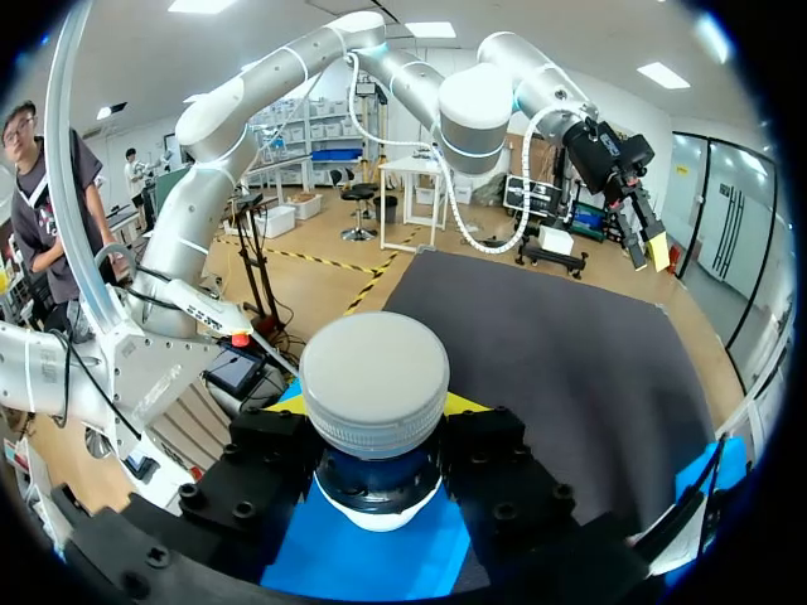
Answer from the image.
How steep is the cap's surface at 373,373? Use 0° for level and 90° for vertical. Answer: 9 deg.
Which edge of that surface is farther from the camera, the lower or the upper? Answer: The upper edge.
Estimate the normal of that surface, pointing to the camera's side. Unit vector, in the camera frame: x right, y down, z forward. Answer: x=0.03, y=-0.69, z=-0.73
